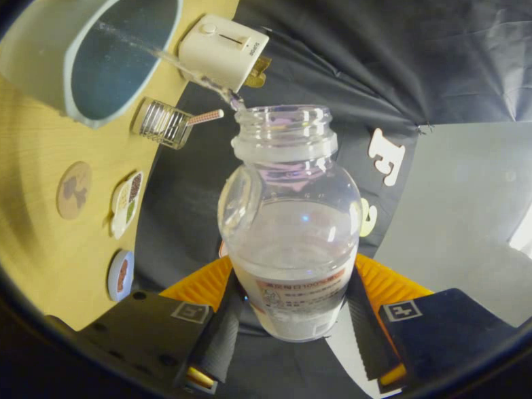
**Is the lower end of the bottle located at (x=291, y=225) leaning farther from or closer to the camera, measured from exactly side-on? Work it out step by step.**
Ends: lower (x=302, y=341); upper (x=282, y=105)
Axis, upper to lower (right, down, forward): [0.08, 0.97, 0.23]
Result: farther

